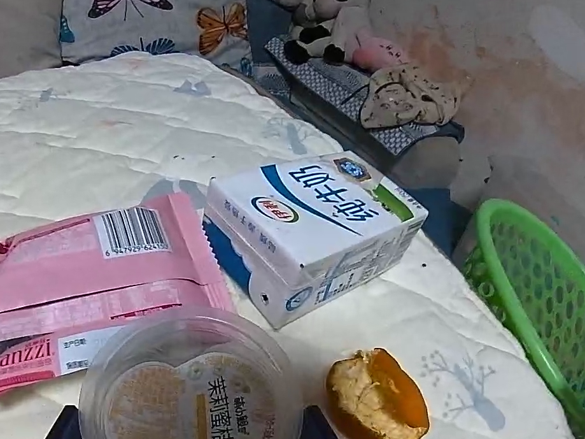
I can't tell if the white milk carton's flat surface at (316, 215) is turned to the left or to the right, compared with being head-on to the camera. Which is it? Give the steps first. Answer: Normal (right, down, forward): (0.27, -0.79, -0.56)
Result: Right.
